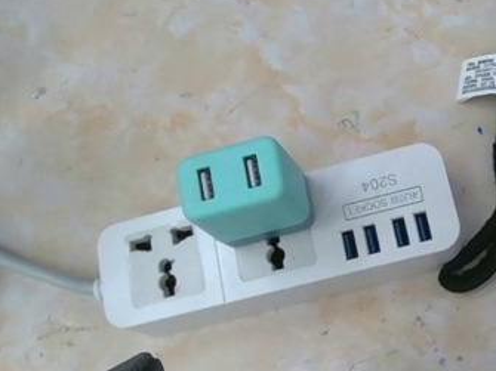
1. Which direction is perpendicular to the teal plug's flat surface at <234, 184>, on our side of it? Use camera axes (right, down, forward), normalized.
(-0.33, -0.30, -0.89)
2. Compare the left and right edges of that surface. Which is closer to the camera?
Right.
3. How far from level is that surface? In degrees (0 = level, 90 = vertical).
1 deg.
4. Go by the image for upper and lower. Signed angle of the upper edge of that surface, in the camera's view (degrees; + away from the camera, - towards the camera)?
19
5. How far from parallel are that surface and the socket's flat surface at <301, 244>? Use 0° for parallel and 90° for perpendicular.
1 deg.
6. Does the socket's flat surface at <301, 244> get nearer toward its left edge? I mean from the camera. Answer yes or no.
No.
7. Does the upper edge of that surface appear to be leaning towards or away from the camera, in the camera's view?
Away.
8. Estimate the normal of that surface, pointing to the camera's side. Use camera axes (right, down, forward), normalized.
(-0.32, -0.30, -0.90)
